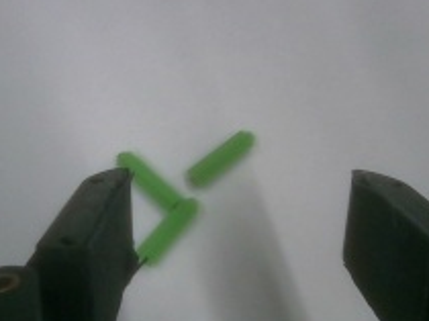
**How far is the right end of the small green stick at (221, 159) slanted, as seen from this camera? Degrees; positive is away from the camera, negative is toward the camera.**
12

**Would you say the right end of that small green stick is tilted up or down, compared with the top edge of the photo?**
Up

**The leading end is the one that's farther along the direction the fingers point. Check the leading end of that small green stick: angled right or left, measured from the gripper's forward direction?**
Right

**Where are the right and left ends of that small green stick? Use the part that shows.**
(252, 134) and (191, 183)

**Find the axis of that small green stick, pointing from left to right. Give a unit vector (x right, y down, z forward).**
x=0.76, y=-0.62, z=0.19

